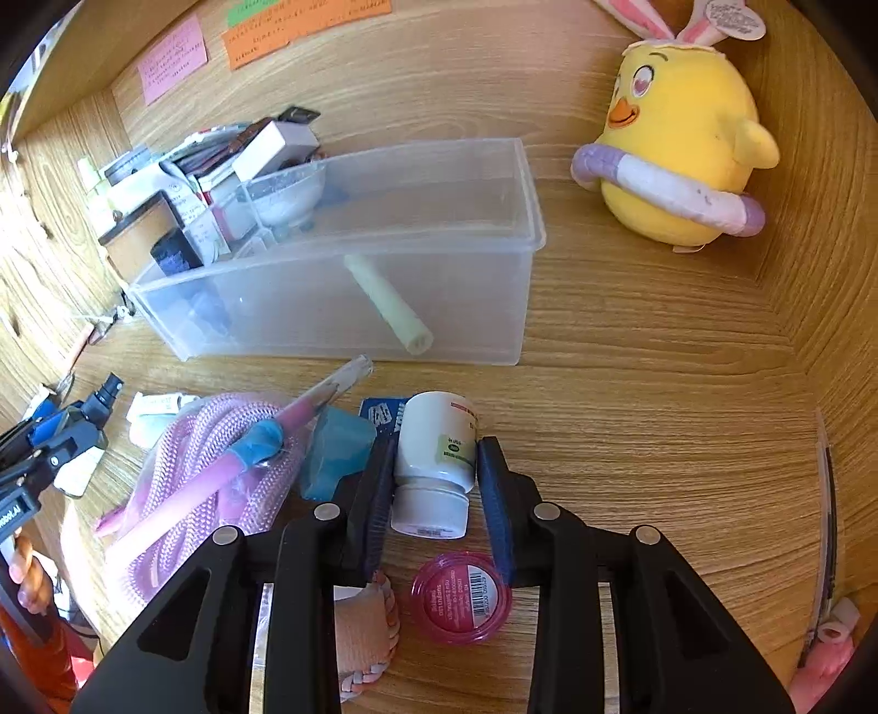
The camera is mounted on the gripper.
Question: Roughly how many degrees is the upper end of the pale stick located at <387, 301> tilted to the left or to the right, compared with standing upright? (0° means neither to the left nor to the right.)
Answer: 17 degrees left

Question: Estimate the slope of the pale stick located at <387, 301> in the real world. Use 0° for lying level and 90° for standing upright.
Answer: 72 degrees

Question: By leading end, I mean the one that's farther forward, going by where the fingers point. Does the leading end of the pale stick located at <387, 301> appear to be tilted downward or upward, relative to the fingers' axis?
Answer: down

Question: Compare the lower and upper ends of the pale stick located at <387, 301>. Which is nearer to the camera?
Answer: upper

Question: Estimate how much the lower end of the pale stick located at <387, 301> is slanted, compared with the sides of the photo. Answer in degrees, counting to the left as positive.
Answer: -38

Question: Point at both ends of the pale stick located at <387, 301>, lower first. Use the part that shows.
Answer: <426, 351> and <348, 252>

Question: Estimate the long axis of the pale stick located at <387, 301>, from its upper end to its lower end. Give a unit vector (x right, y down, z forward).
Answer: (0.43, 0.57, 0.70)

